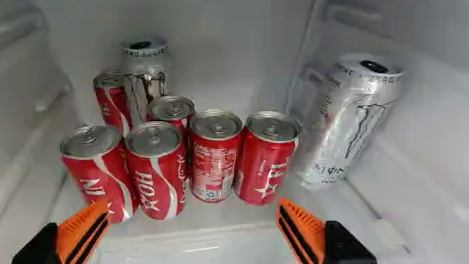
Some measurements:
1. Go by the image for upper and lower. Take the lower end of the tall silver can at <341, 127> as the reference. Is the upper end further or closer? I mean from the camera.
closer
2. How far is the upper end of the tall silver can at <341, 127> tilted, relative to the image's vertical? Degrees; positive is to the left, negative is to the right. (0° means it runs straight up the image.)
-25
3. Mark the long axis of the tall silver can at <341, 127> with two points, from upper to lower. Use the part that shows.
<374, 55> and <312, 187>
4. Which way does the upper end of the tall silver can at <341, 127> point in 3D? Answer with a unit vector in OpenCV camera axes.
(0.10, -0.85, -0.52)
